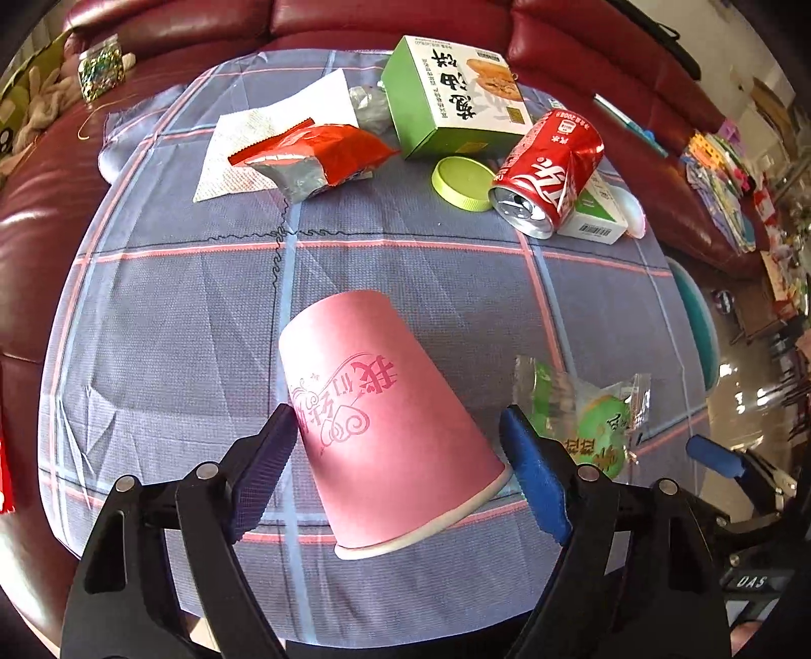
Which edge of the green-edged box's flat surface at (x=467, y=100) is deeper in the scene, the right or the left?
right
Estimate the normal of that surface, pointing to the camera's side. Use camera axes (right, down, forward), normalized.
x=0.34, y=0.08, z=-0.94
